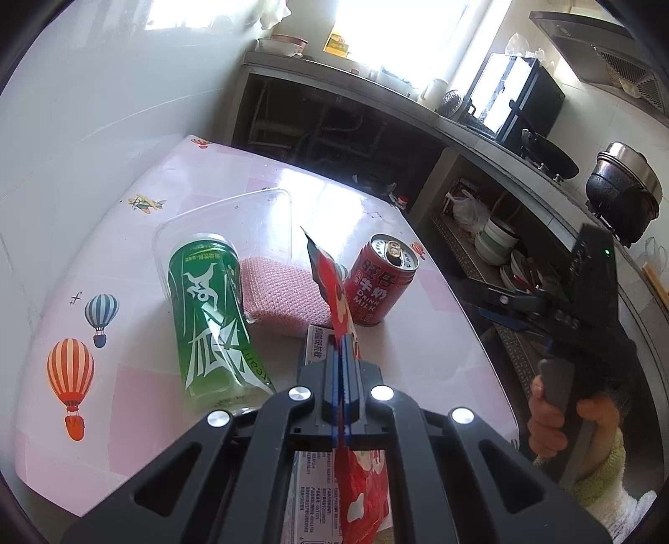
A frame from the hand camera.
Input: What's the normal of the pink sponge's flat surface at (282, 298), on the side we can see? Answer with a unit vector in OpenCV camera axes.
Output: [0.46, -0.60, -0.66]
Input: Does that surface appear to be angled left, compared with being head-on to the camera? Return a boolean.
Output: False
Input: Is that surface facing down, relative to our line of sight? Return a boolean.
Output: False
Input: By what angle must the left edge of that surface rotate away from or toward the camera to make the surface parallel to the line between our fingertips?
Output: Turn it 27 degrees away from the camera
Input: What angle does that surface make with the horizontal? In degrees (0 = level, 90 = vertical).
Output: 9 degrees
